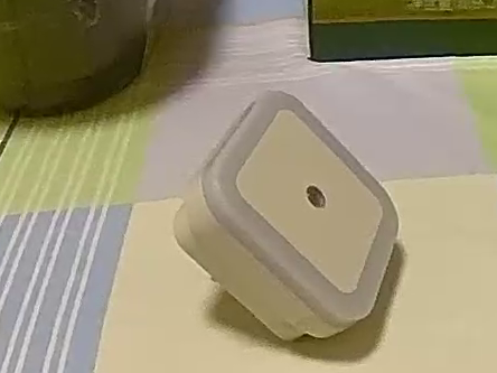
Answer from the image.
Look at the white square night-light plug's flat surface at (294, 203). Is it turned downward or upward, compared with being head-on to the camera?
Up.
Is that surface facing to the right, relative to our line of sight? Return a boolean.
True
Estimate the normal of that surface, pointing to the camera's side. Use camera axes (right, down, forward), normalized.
(0.60, -0.48, -0.64)
